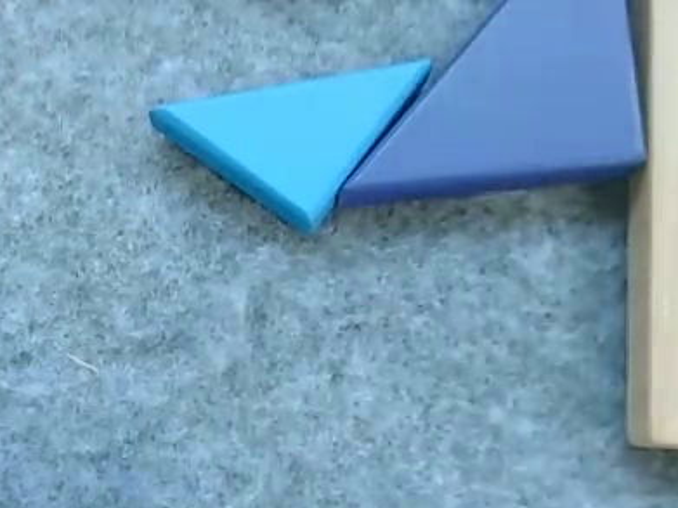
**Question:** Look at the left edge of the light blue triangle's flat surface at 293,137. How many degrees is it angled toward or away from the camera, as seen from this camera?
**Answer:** 0°

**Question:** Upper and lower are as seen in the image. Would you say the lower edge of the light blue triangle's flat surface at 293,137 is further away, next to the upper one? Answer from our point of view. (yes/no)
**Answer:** No

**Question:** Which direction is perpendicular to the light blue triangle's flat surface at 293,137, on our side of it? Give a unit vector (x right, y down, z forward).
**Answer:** [0.06, -0.27, -0.96]

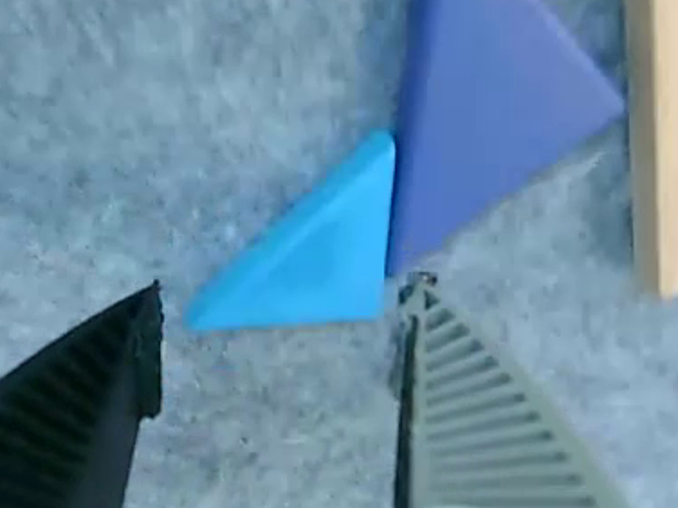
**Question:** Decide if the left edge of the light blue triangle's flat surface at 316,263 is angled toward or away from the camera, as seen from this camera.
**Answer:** Toward

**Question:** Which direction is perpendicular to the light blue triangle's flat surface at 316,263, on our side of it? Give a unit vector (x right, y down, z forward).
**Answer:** [0.15, 0.56, -0.81]

